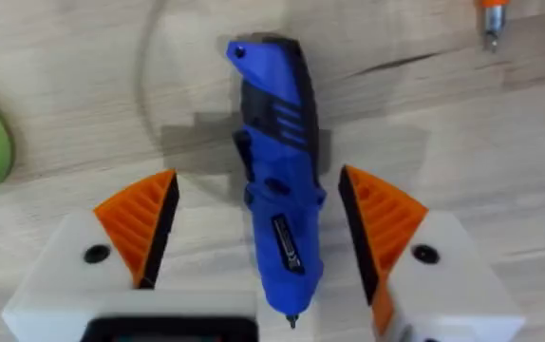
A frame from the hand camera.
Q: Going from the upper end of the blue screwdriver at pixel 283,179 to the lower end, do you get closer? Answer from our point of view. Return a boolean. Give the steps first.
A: Ends: lower 292,328; upper 274,36
Axis, upper to lower (right, down, forward): x=0.07, y=0.94, z=0.34
Result: False
